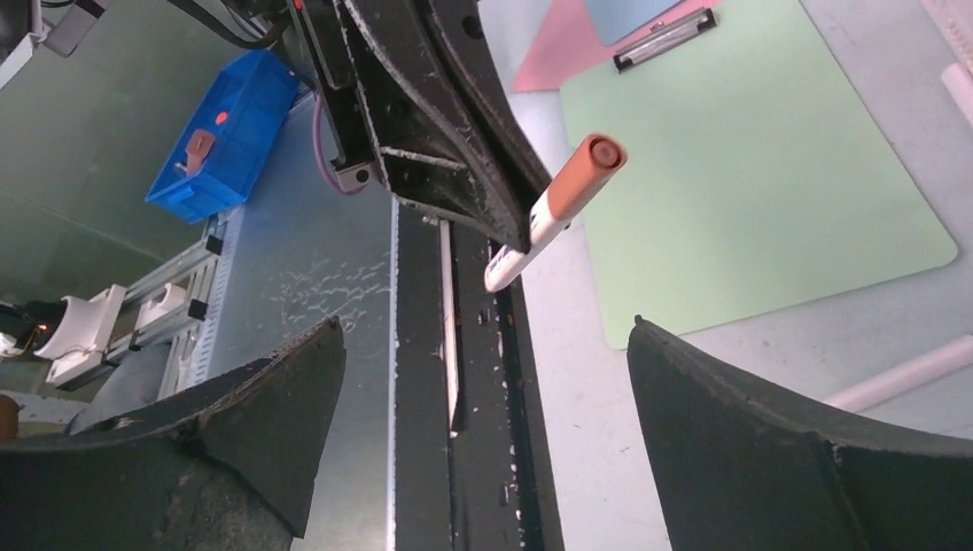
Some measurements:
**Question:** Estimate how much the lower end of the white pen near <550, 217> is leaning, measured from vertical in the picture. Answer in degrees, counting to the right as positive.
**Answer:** -39

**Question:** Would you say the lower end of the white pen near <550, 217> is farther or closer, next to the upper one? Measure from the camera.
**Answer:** farther

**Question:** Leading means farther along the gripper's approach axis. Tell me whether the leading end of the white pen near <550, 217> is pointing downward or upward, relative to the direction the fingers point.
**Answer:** down

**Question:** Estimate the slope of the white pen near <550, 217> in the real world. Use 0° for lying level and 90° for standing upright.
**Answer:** 43 degrees

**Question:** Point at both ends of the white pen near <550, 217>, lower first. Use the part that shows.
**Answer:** <490, 292> and <613, 139>

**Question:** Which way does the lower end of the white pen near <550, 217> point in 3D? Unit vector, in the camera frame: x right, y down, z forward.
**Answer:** x=-0.26, y=0.36, z=0.90

